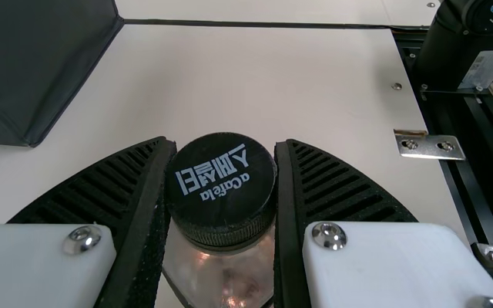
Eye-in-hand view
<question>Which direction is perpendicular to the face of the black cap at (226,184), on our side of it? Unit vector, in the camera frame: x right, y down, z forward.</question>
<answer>[-0.04, -0.53, -0.85]</answer>
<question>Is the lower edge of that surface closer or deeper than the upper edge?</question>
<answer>Closer.</answer>
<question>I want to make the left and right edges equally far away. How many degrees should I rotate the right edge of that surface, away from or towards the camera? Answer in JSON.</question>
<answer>{"turn": "away", "degrees": 6}</answer>
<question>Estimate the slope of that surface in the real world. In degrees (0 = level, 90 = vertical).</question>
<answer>4°.</answer>
